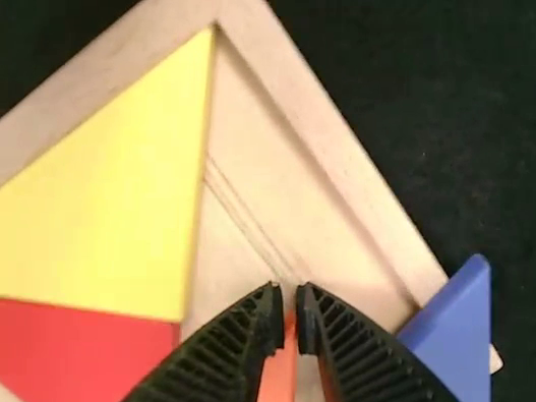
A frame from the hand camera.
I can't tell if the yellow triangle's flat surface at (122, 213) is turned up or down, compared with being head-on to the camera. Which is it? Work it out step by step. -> Normal (right, down, forward): x=-0.04, y=0.29, z=-0.96
Result: Down.
